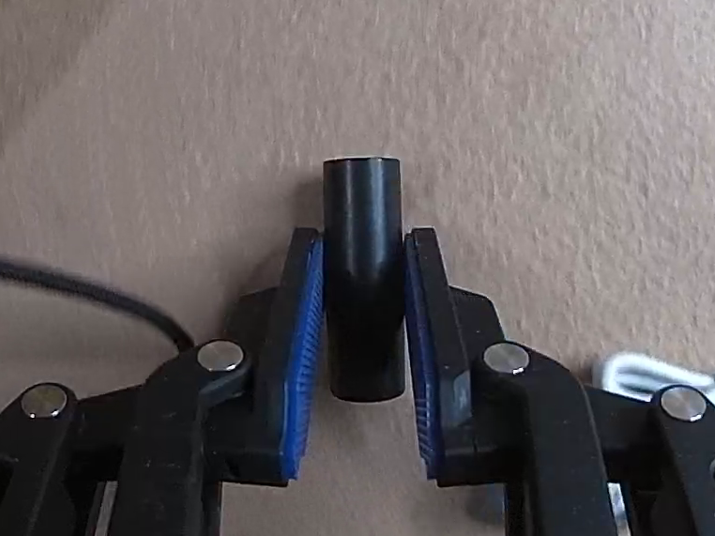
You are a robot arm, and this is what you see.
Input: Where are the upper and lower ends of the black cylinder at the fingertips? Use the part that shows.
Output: 362,157 and 368,402
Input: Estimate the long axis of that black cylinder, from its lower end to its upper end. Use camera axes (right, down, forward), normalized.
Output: [-0.02, -0.98, -0.18]
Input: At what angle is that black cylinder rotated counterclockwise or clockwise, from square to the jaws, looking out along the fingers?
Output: 2 degrees counterclockwise
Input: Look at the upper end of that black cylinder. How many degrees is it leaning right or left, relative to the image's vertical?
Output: 1 degree left
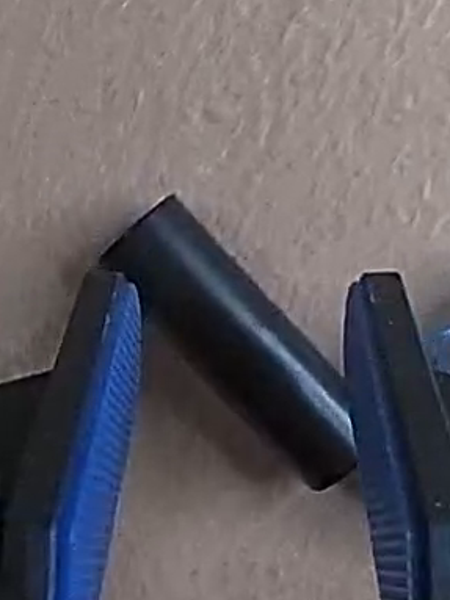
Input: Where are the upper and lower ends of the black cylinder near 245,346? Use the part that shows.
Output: 138,218 and 355,471
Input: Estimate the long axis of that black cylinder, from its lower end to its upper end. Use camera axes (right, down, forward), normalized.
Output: [-0.64, -0.77, -0.06]
